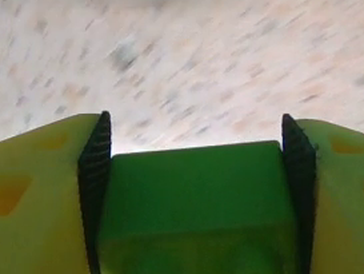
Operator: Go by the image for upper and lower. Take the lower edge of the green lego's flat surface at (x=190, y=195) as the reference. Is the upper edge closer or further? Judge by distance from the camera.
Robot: further
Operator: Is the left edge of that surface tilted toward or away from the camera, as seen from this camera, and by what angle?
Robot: away by 5 deg
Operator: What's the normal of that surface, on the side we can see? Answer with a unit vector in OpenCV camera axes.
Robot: x=-0.07, y=-0.71, z=-0.70
